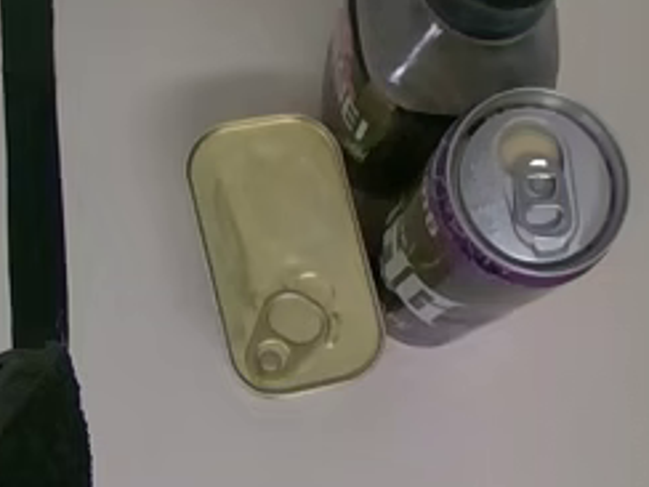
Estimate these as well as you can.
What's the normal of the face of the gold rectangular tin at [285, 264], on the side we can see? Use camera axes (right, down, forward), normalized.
(0.07, -0.19, -0.98)
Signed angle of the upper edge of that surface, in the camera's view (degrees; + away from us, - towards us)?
10
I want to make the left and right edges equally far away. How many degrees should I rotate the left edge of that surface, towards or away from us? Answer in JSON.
{"turn": "away", "degrees": 2}
